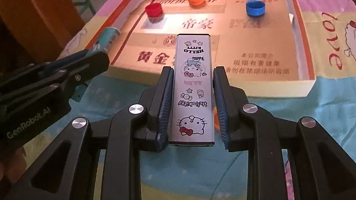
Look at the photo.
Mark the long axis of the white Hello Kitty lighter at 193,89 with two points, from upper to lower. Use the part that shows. 194,33 and 192,145
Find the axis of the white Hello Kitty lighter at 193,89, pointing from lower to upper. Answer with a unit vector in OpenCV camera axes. (0.06, -0.96, 0.29)
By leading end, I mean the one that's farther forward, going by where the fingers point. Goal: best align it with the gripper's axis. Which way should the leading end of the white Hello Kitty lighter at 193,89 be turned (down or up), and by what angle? Turn it down by 35°.
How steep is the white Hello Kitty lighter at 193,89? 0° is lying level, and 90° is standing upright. 11°.
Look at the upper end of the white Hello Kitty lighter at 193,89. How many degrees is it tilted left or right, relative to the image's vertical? Right by 1°.
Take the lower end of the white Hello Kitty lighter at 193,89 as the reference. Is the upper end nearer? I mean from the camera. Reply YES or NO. NO
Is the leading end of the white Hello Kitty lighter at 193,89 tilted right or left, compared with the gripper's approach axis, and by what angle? Right by 1°.
